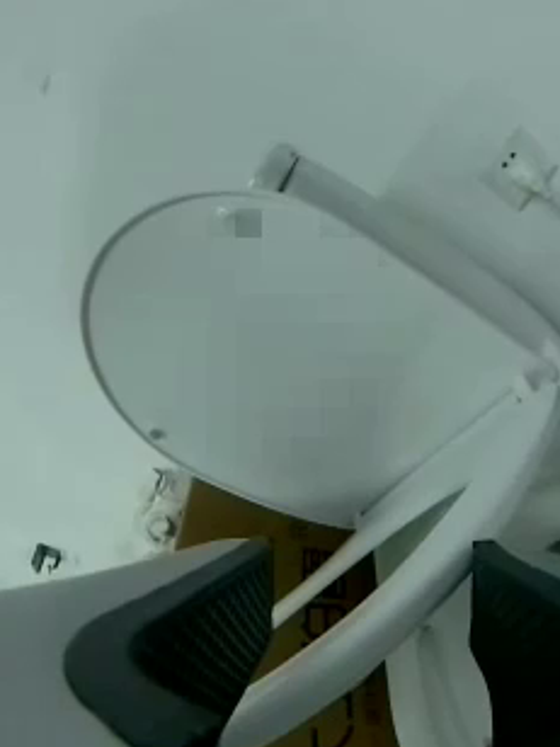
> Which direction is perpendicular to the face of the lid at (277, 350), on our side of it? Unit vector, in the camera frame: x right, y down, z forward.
x=-0.20, y=0.62, z=-0.76
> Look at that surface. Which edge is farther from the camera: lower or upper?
the lower edge
